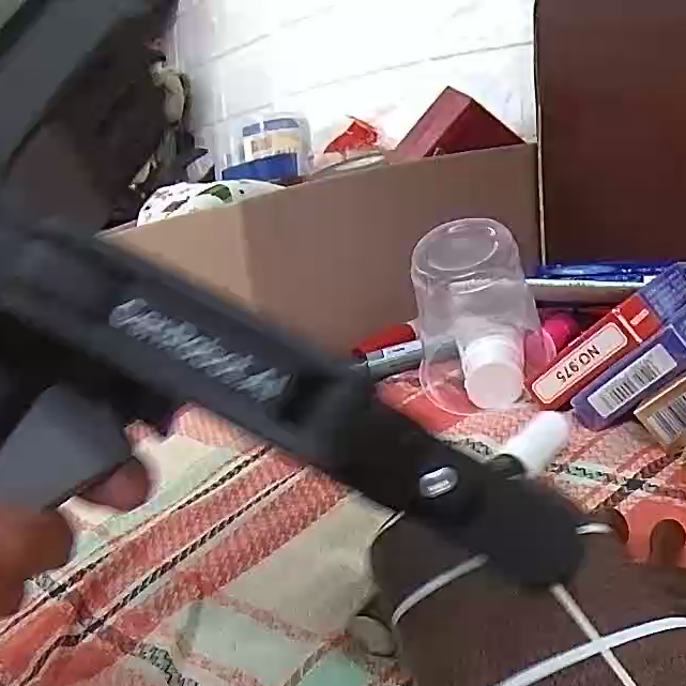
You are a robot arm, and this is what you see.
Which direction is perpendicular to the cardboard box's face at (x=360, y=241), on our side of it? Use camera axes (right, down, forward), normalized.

x=0.64, y=0.07, z=-0.77

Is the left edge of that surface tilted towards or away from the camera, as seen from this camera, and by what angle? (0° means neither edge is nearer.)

towards by 40°

